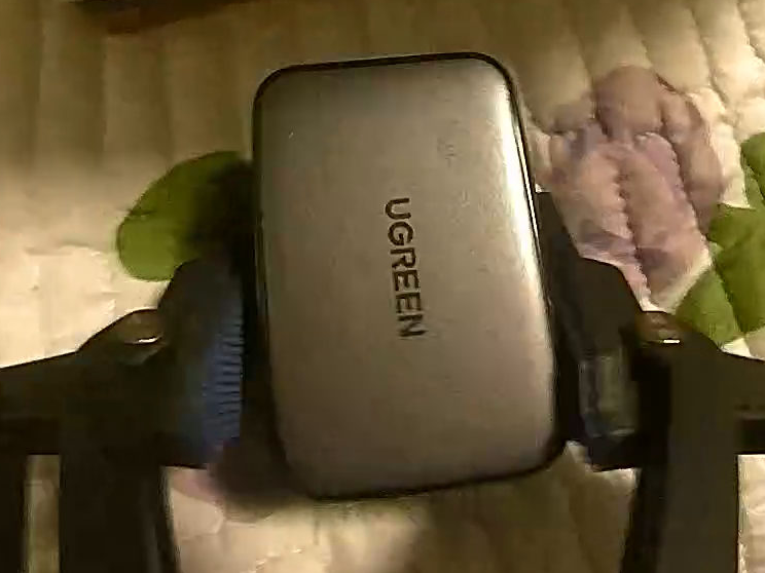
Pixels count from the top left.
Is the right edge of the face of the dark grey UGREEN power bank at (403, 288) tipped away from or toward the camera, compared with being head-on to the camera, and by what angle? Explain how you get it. Normal (right, down, forward): [-0.04, -0.14, -0.99]
Result: 1° toward the camera
